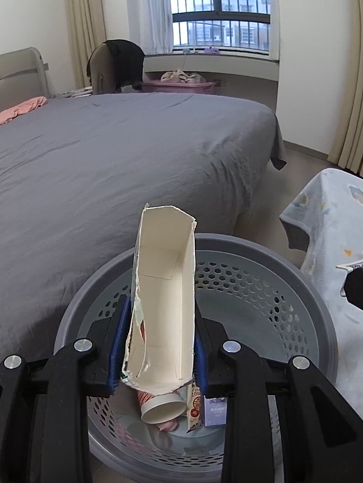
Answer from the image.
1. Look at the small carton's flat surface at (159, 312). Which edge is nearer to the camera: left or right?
The left edge
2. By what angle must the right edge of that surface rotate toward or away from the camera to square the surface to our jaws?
Turn it 7° toward the camera
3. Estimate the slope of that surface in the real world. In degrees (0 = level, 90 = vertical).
20°
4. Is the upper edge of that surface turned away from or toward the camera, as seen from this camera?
Away from the camera
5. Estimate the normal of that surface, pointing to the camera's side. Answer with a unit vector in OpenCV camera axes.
[0.23, -0.50, -0.84]
